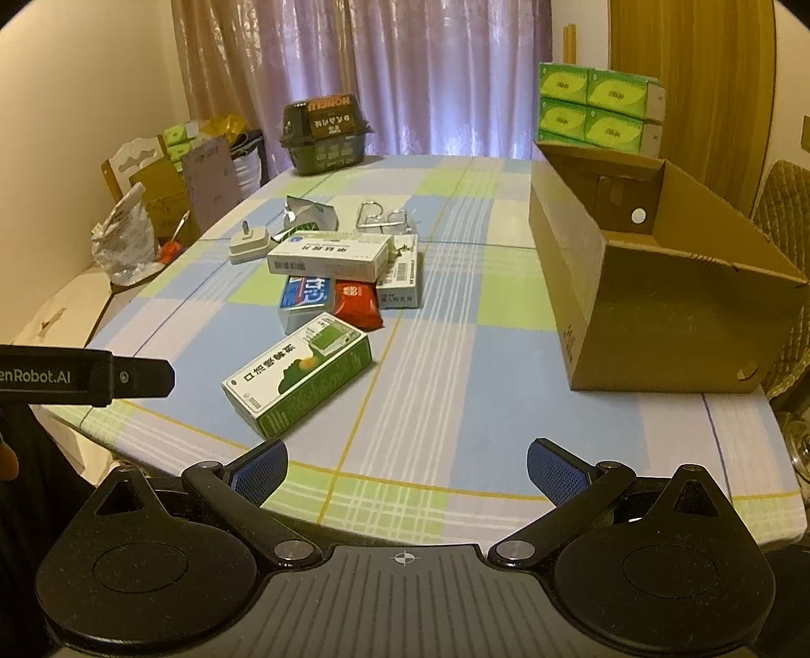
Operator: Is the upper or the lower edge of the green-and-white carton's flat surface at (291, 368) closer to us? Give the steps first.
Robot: Normal (right, down, forward): [-0.06, -0.78, -0.63]
Result: the lower edge
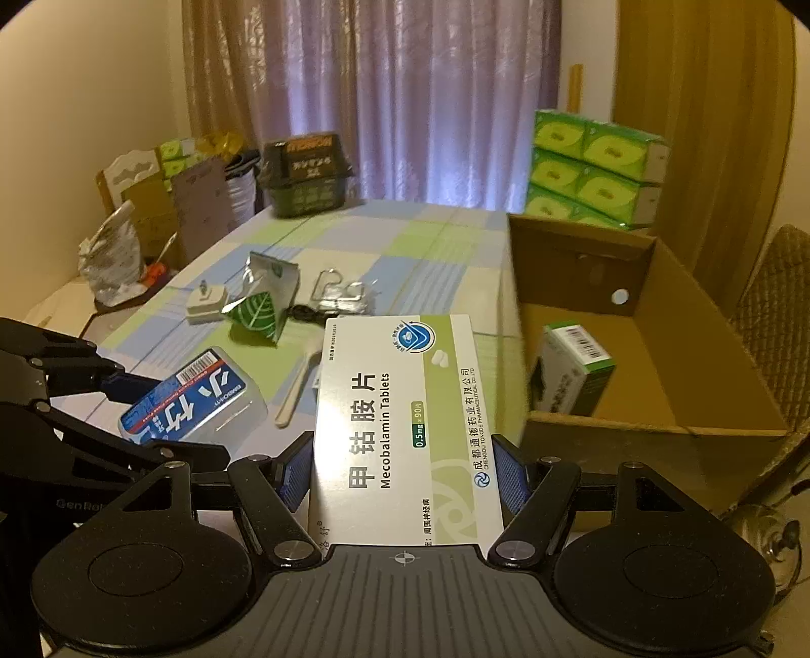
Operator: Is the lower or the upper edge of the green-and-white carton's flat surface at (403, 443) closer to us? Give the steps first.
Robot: Normal (right, down, forward): [0.00, -0.66, -0.75]
Result: the lower edge
